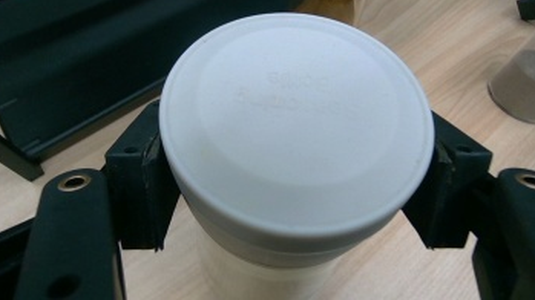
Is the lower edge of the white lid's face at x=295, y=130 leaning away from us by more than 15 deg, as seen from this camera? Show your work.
Normal (right, down, forward): (0.06, -0.45, -0.89)
Result: No
